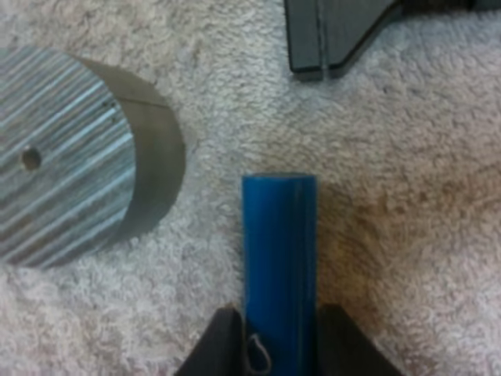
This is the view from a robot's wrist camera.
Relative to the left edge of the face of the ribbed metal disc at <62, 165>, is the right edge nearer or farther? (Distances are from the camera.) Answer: Nearer
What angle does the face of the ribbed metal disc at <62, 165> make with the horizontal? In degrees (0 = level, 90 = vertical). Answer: 1 degree
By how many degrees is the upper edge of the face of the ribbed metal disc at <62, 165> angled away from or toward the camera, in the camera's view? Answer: 3 degrees toward
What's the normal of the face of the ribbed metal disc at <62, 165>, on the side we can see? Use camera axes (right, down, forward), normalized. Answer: (-0.21, 0.09, -0.97)
